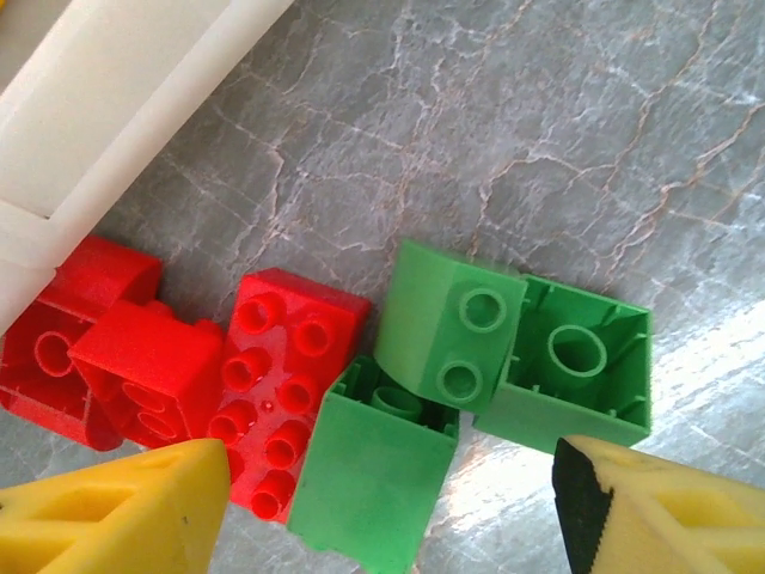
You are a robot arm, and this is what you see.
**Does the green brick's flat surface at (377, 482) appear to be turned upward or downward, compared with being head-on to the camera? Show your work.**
Normal (right, down, forward): [-0.18, 0.16, -0.97]
Result: Downward.

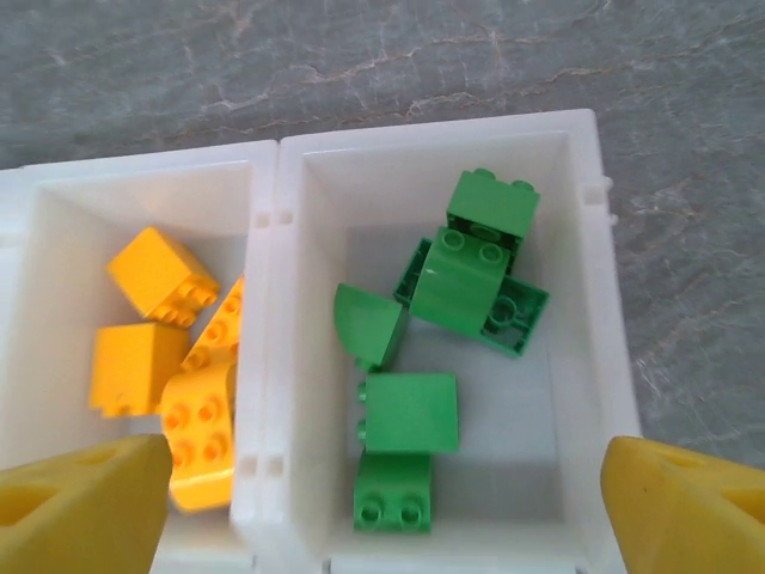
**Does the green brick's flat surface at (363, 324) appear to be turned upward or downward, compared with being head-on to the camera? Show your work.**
Normal (right, down, forward): [-0.23, -0.23, -0.94]
Result: Upward.

